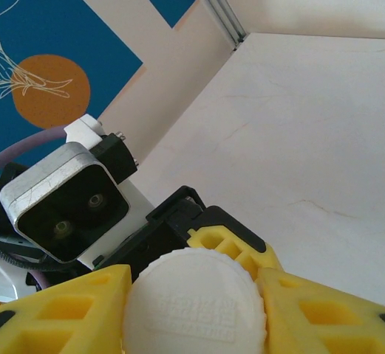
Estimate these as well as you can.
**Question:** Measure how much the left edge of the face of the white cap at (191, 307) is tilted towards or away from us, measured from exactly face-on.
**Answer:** away by 7°

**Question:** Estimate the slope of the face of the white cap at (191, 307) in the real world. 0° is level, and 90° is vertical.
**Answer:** 29°

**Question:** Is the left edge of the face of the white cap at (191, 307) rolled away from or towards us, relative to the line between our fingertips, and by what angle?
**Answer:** away by 7°

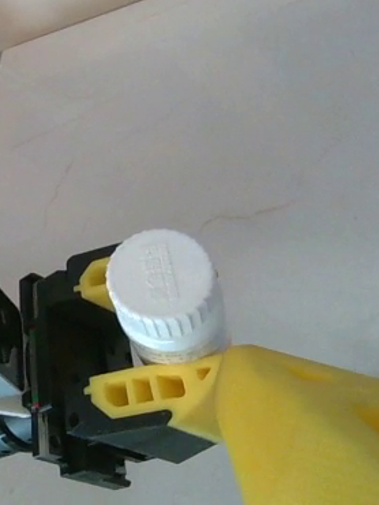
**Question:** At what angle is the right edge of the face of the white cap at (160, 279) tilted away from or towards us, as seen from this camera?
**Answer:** towards by 5°

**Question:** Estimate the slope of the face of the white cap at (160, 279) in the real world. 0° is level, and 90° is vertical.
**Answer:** 29°

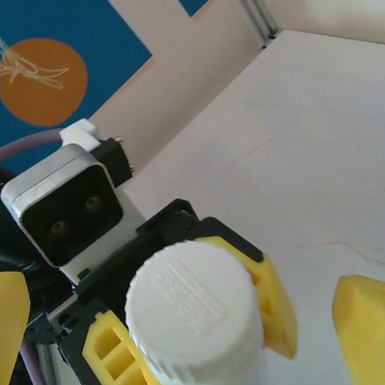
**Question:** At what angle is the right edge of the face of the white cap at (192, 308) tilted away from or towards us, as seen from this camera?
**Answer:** towards by 8°

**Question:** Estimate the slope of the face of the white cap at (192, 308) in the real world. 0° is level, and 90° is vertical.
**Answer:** 25°

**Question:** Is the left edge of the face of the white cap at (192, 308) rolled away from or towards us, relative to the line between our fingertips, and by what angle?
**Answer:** away by 9°

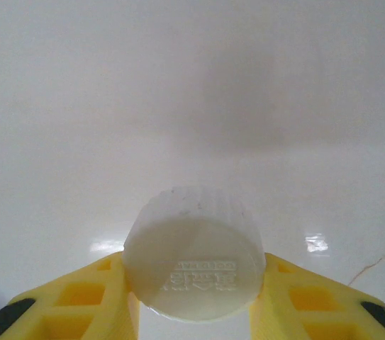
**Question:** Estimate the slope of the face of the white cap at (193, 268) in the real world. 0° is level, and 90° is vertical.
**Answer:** 5°

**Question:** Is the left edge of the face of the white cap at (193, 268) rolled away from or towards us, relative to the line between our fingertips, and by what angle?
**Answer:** away by 2°

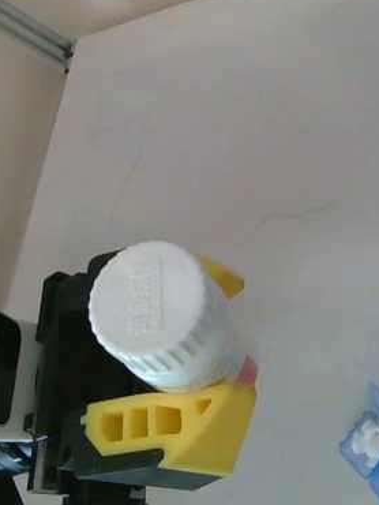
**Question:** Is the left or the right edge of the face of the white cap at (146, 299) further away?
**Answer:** left

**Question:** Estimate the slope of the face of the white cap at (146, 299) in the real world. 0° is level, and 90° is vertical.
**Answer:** 29°

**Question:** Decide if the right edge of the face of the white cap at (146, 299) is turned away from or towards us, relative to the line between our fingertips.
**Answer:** towards

